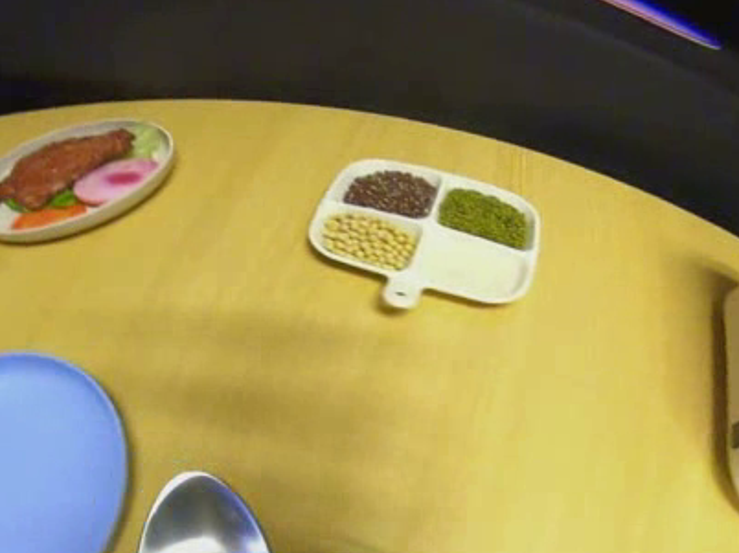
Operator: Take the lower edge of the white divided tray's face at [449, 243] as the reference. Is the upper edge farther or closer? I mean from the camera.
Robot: farther
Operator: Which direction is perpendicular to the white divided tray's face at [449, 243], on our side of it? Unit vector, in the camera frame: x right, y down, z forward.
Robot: [0.02, -0.70, -0.71]
